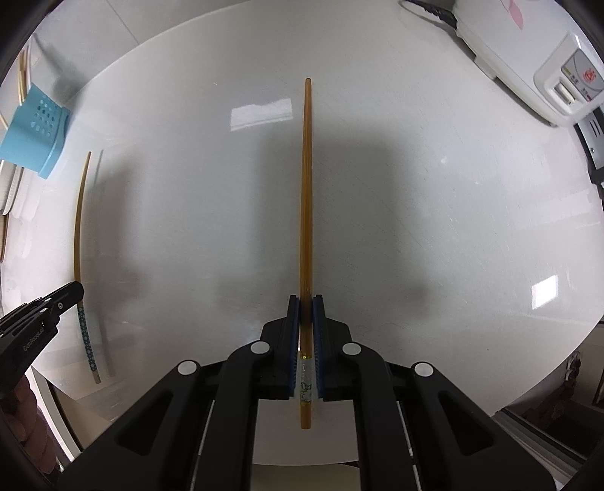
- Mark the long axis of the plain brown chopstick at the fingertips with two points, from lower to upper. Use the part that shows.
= (x=306, y=429) and (x=307, y=78)
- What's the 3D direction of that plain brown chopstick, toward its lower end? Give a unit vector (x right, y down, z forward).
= (-0.01, 0.98, -0.22)
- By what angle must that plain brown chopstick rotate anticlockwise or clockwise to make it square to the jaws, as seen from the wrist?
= 0 degrees
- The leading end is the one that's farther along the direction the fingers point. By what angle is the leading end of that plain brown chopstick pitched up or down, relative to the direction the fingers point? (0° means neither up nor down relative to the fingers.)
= Up by 63 degrees
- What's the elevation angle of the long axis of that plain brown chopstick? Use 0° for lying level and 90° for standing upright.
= 6 degrees
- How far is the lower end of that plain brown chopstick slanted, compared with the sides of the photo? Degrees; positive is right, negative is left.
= 0
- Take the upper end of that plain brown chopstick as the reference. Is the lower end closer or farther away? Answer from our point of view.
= Closer
